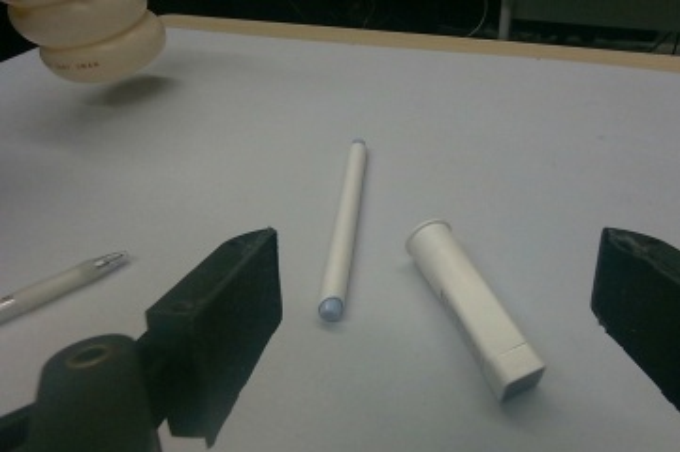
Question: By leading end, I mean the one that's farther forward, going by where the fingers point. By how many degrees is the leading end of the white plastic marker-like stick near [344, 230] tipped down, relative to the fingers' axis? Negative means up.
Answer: -28

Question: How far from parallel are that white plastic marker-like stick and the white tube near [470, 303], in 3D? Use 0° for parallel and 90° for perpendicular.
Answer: 24 degrees

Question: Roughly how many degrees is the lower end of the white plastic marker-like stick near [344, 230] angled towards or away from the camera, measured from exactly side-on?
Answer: 47 degrees towards the camera

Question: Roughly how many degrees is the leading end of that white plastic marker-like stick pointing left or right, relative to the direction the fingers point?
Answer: 2 degrees right

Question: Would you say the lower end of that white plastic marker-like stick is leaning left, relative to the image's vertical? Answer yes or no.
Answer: yes

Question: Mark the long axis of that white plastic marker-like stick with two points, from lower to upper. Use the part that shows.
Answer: [329, 321] and [360, 139]

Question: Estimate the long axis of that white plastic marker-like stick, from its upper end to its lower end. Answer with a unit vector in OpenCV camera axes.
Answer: (-0.13, 0.70, -0.70)

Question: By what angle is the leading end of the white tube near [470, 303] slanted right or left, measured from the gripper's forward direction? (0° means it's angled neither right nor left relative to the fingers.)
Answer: 25 degrees left

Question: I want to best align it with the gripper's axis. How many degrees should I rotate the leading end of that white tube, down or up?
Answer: turn it 26 degrees down

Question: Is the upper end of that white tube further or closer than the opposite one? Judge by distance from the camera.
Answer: further

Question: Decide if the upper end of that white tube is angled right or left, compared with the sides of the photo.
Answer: left

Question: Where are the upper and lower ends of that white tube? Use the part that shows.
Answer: [419, 225] and [527, 390]

